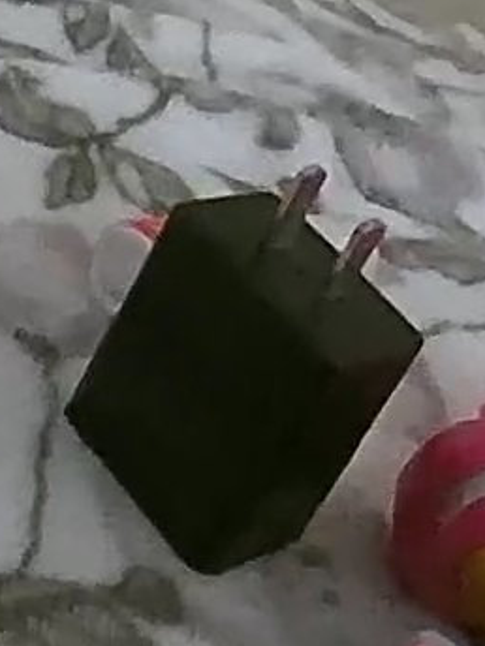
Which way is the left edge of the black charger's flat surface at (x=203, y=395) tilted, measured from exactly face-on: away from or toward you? Away from me.
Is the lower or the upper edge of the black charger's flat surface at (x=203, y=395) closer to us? The upper edge.
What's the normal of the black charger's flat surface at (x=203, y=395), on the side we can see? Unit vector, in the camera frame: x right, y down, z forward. x=-0.63, y=0.14, z=-0.77
